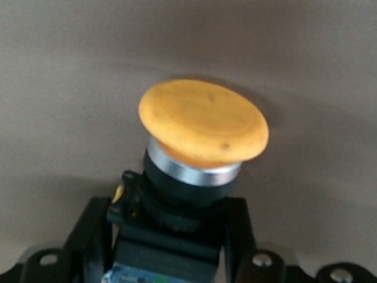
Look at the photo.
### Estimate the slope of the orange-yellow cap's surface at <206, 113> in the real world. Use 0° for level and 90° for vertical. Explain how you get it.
Normal (right, down, forward): (0.15, -0.75, -0.65)
Up: (-0.12, 0.36, -0.92)
Result: 72 degrees

